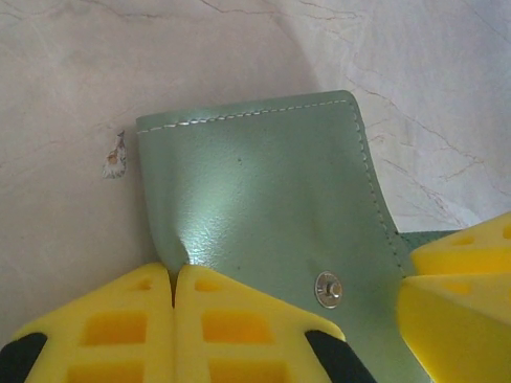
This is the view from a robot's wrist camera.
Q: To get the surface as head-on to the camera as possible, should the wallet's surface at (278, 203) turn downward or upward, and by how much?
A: Turn it upward by 1°
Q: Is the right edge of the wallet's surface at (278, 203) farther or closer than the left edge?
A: Farther
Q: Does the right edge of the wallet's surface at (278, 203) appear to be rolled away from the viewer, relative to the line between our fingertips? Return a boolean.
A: True
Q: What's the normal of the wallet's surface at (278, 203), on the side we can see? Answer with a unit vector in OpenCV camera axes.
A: x=0.60, y=-0.01, z=-0.80
